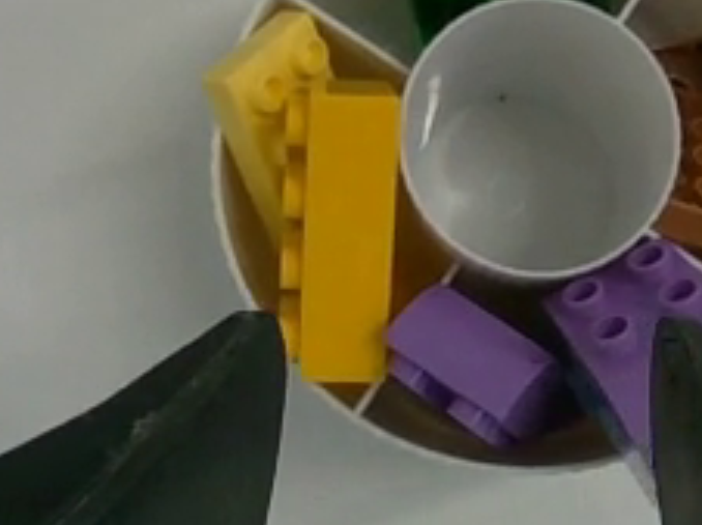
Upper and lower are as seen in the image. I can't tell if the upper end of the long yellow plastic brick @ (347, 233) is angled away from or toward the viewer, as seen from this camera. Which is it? Toward.
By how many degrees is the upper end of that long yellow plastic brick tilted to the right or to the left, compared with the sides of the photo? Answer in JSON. {"direction": "right", "degrees": 3}
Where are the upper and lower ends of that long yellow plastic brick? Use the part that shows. (355, 83) and (339, 383)
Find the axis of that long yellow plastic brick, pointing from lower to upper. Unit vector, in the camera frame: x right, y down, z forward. x=0.05, y=-0.98, z=-0.17
